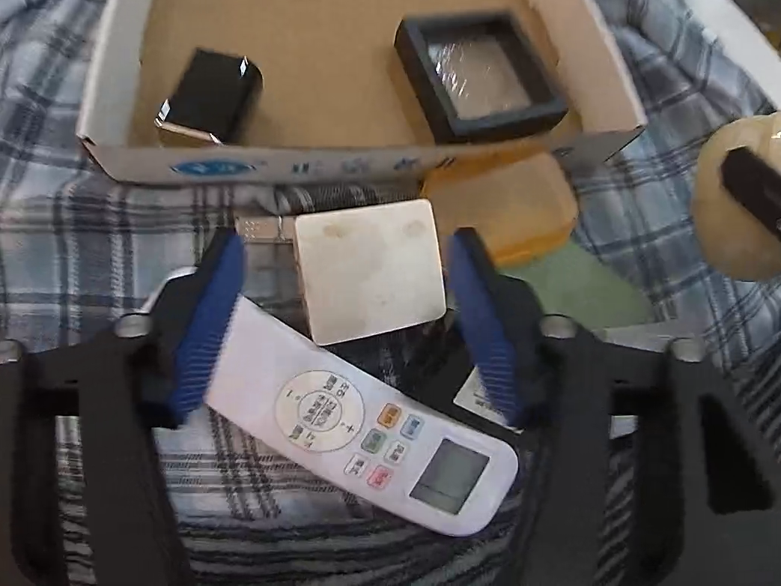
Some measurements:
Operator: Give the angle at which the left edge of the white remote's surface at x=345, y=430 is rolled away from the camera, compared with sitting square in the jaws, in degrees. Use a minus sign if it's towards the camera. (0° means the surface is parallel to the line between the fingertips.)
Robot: -2
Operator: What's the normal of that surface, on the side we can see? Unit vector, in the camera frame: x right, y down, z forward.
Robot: (0.14, -0.21, -0.97)
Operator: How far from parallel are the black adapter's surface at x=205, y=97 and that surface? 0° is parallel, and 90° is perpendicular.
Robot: 6°
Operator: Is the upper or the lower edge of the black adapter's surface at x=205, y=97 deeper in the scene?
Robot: Upper
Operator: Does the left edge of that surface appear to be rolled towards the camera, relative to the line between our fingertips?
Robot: Yep
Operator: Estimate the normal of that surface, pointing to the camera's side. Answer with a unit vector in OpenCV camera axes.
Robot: (0.25, -0.20, -0.95)
